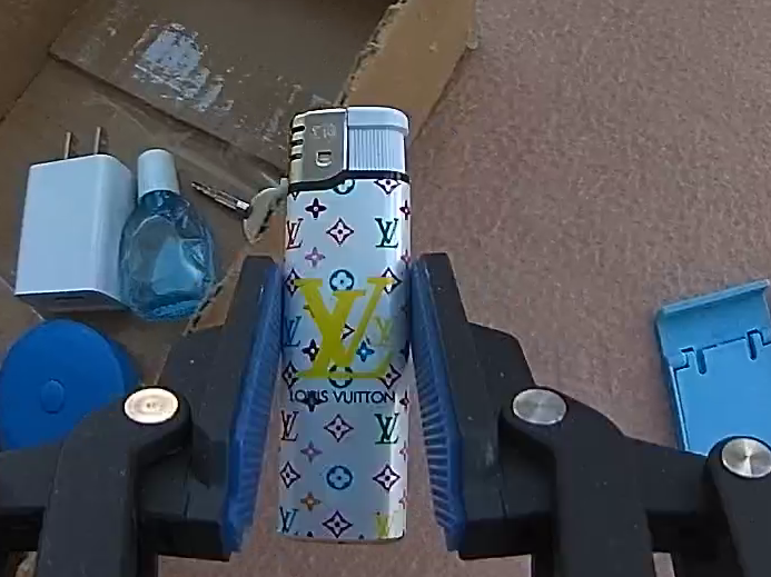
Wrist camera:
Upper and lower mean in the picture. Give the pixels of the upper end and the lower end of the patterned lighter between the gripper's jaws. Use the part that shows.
(346, 107) and (341, 541)
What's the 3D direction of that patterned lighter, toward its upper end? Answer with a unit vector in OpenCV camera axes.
x=0.00, y=-1.00, z=0.07
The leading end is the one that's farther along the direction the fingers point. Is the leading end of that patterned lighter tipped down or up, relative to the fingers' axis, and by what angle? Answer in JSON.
{"direction": "up", "degrees": 56}
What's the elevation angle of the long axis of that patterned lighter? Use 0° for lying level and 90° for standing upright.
12°
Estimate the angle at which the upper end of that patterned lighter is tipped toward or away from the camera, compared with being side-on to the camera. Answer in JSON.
{"direction": "away", "degrees": 1}
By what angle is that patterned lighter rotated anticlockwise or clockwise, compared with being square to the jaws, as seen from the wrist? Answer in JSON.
{"direction": "clockwise", "degrees": 1}
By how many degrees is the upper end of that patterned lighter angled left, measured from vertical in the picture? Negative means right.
-1
